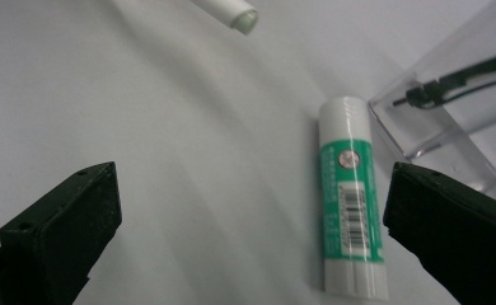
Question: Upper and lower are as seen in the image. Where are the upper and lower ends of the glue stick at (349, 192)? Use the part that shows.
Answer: (343, 97) and (355, 297)

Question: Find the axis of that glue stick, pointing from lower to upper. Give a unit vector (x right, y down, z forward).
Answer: x=0.07, y=-0.92, z=0.38

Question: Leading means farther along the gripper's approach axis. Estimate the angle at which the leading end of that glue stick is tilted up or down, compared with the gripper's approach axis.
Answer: Up by 50°

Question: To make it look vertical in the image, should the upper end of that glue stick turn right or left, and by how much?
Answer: Turn it right by 4°

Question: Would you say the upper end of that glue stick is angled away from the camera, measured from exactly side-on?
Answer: Yes

